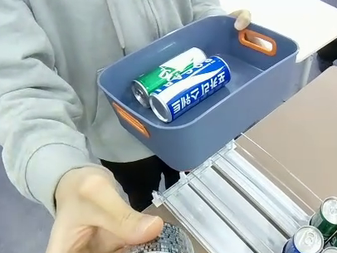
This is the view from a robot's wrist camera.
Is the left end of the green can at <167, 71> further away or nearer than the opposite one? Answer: nearer
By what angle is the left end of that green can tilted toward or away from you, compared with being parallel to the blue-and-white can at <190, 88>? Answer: 0 degrees
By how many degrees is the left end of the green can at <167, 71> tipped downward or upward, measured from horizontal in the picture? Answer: 32 degrees down
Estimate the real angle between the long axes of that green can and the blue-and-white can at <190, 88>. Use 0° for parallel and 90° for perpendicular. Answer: 0 degrees
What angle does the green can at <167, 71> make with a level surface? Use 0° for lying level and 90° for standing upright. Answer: 1 degree
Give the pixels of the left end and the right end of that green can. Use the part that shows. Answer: <132, 93> and <202, 50>
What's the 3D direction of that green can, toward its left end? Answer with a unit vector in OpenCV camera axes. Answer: x=-0.76, y=0.56, z=-0.34
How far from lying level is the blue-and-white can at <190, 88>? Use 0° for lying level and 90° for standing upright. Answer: 1 degree
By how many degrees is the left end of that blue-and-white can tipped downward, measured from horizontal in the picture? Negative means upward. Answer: 34
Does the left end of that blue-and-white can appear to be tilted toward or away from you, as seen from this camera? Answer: toward
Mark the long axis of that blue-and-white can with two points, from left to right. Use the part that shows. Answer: <154, 112> and <227, 64>
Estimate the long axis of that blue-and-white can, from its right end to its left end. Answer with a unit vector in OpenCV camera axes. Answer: x=-0.76, y=0.56, z=-0.33
